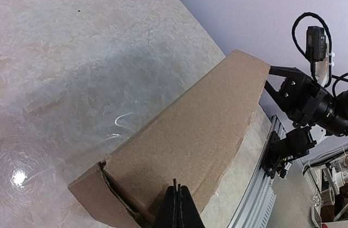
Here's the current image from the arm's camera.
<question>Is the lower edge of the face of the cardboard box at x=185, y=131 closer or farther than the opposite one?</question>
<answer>Closer</answer>
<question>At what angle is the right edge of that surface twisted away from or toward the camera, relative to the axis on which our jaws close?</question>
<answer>Away by 17 degrees</answer>
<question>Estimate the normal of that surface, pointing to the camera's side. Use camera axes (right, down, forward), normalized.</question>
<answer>[0.28, -0.65, -0.71]</answer>
